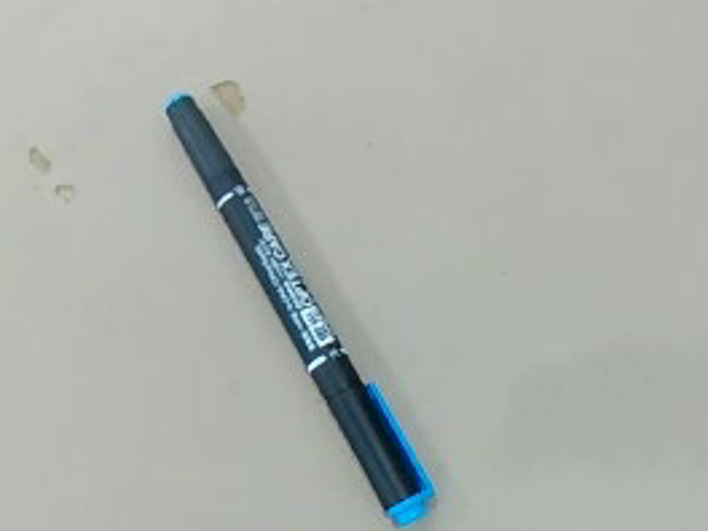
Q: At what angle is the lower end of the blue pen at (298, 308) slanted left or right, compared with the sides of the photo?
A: 31 degrees right
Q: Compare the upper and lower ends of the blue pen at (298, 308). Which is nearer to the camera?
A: lower
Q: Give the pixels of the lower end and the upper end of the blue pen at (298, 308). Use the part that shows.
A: (421, 519) and (172, 99)
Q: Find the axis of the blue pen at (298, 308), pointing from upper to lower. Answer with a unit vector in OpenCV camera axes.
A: [0.50, 0.82, -0.26]
